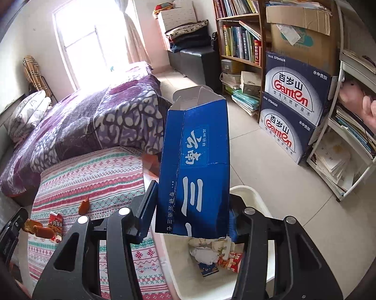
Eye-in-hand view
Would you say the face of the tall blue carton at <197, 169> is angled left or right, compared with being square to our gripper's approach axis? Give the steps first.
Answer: Normal (right, down, forward): [-0.44, -0.32, -0.84]
Fingers: [0.00, -0.27, 0.96]
Result: left
